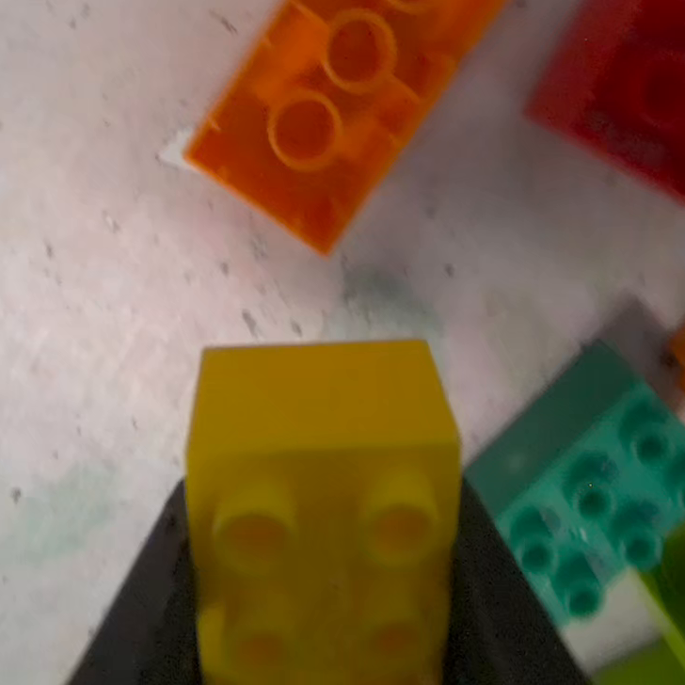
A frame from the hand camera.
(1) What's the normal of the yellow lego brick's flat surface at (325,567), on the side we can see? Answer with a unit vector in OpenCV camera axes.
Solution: (0.11, 0.47, -0.87)
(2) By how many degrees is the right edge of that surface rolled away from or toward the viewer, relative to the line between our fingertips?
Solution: away from the viewer by 4°
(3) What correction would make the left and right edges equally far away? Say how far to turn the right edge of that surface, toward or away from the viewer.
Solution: turn it toward the viewer by 7°
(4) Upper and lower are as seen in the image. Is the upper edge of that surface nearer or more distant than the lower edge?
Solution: nearer
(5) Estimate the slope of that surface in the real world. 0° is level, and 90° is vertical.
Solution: 2°
